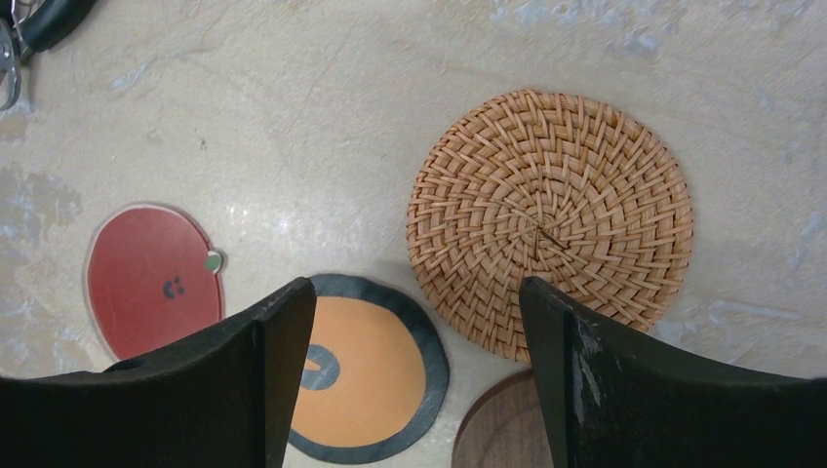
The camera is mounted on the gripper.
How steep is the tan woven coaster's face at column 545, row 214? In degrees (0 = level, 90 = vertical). 1°
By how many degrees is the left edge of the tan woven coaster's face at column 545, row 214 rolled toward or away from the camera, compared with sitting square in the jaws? Away by 14°
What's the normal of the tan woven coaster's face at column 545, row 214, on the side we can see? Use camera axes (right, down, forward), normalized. x=-0.26, y=0.03, z=-0.96
